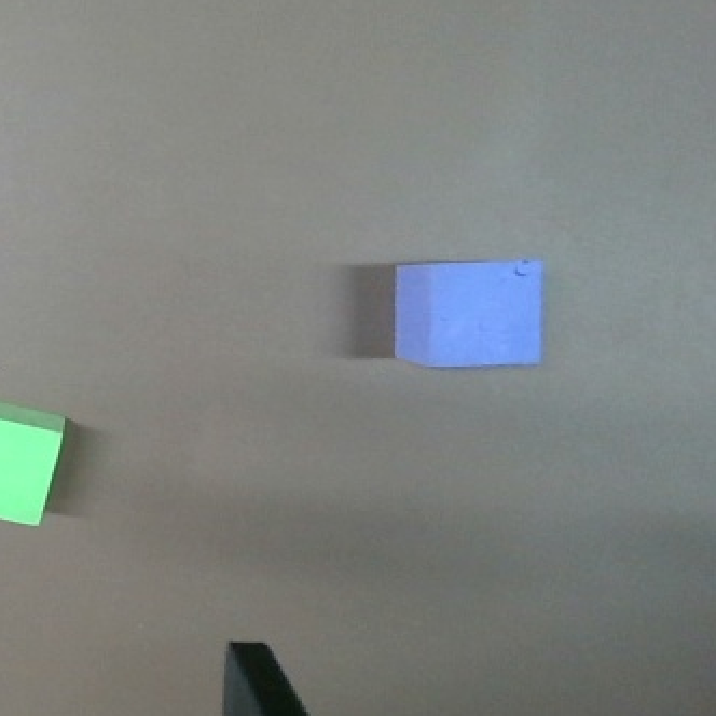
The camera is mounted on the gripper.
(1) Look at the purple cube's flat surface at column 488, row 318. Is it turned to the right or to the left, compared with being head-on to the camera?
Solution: To the right.
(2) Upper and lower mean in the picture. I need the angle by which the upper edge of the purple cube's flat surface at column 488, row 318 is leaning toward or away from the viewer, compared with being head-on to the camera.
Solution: 4° toward the viewer.
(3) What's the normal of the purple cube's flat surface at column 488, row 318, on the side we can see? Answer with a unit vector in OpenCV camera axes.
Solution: (0.29, 0.10, -0.95)
